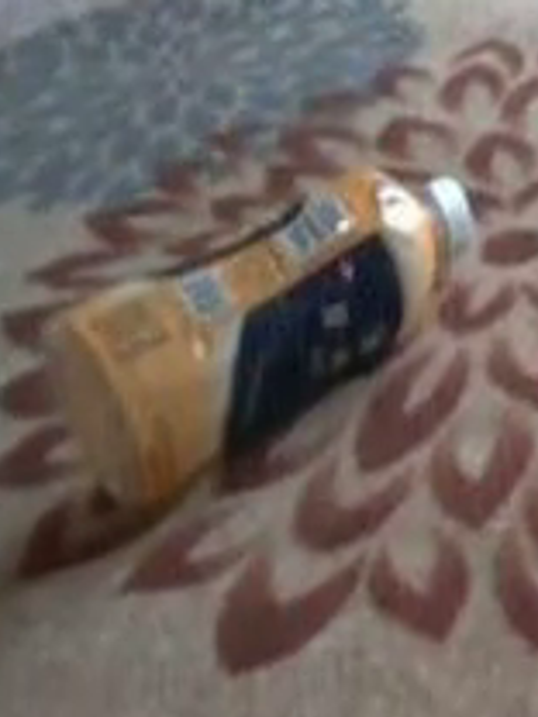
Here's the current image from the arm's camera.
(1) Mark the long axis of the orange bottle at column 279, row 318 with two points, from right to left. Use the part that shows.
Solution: column 468, row 203 and column 78, row 442
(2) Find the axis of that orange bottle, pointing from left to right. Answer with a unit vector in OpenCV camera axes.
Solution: [0.80, -0.43, 0.42]
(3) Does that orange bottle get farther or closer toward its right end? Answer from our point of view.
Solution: Farther
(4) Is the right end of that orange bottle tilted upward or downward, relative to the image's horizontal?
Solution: Up
